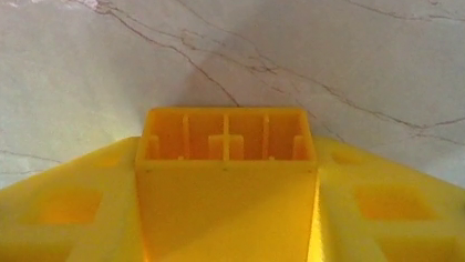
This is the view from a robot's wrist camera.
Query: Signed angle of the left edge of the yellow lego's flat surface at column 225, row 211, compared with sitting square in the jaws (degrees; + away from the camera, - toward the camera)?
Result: 0
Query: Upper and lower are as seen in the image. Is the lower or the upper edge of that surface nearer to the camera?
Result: the upper edge
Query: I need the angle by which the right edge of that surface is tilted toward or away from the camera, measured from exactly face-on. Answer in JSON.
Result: {"direction": "away", "degrees": 1}
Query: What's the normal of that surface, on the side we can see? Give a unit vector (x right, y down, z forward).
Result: [0.03, 0.64, -0.77]
